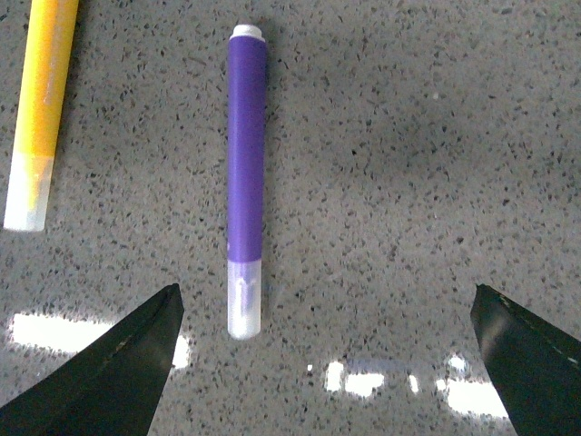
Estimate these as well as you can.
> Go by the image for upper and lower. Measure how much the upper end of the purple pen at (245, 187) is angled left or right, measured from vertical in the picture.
1 degree right
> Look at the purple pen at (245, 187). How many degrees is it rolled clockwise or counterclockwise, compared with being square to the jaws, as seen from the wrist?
0 degrees
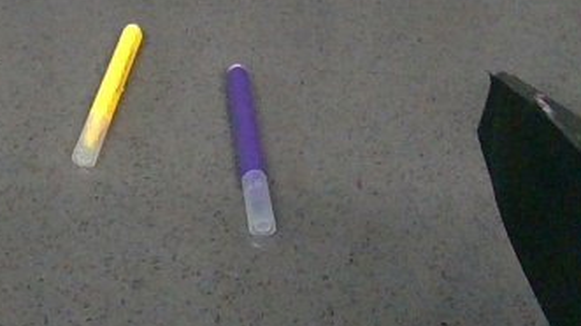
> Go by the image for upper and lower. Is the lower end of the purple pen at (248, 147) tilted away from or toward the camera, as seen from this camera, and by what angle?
41 degrees toward
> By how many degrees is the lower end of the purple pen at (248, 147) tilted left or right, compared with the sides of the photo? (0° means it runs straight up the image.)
9 degrees right
